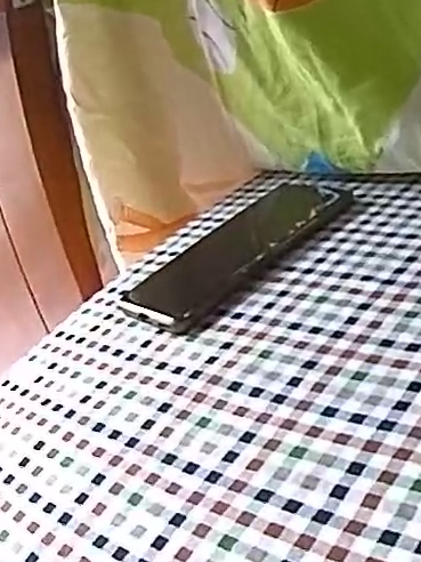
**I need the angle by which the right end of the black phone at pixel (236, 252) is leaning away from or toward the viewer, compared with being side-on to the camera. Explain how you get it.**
Ends: right (343, 180); left (134, 328)
Axis, left to right (right, down, forward): (0.77, -0.52, 0.37)
Result: 26 degrees away from the viewer

